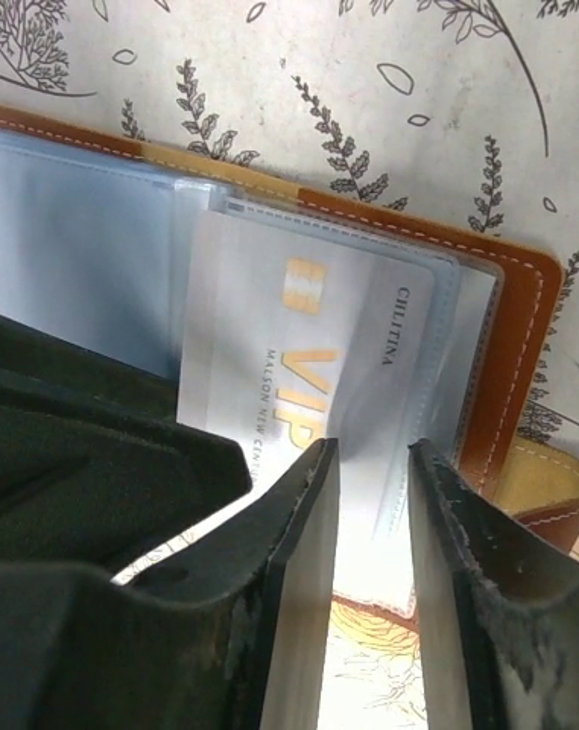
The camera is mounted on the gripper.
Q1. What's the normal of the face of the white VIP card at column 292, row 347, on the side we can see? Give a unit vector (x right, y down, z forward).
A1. (-0.35, 0.34, -0.87)

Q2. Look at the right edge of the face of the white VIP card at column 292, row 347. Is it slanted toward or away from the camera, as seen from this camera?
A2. Toward.

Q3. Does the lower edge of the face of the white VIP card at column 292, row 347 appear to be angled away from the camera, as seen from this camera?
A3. Yes.

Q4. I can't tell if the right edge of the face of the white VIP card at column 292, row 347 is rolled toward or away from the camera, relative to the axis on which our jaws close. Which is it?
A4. Toward.

